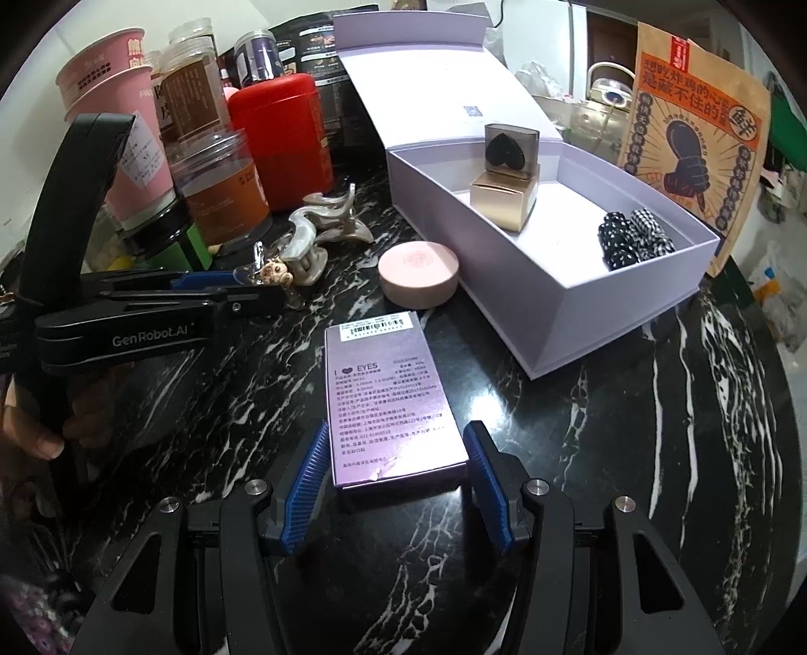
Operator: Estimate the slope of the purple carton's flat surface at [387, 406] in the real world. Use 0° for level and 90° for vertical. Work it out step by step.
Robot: Normal (right, down, forward): [-0.06, -0.73, -0.69]
Up: [-0.08, -0.67, -0.74]
Result: 4 degrees
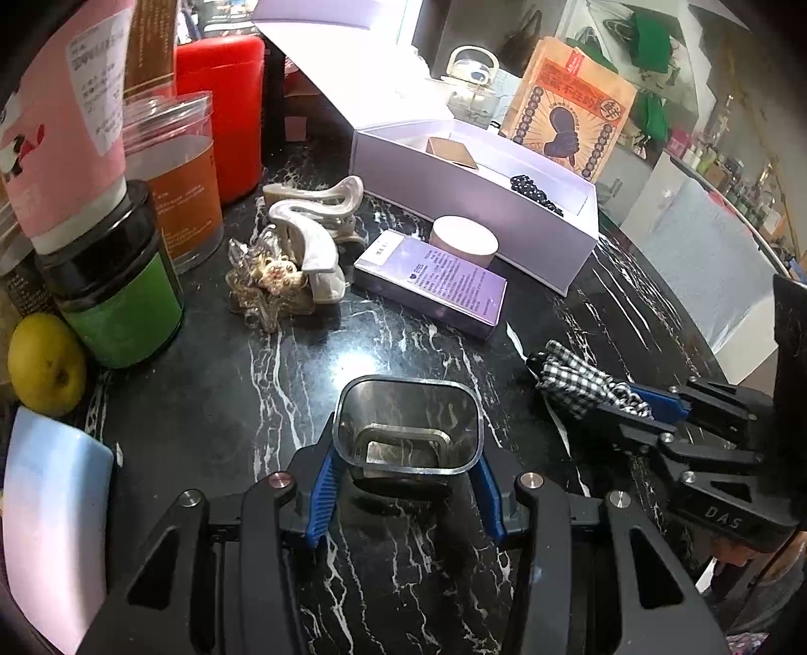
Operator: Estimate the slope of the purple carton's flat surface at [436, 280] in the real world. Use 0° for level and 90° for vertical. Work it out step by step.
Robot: Normal (right, down, forward): [0.19, -0.63, -0.75]
Up: [0.19, -0.63, -0.75]
Result: 0 degrees
